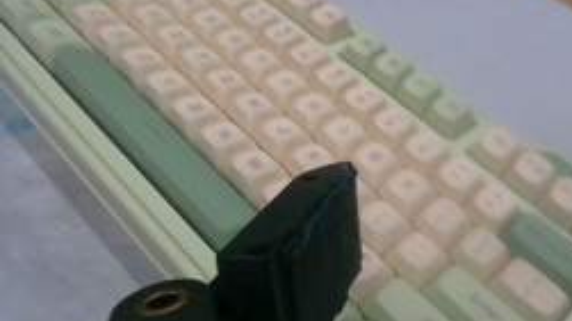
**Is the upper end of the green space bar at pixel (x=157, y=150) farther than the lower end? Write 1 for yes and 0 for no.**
1

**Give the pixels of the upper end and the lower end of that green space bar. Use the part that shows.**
(x=64, y=49) and (x=236, y=235)

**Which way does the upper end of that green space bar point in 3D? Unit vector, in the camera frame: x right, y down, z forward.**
[-0.57, -0.58, 0.58]

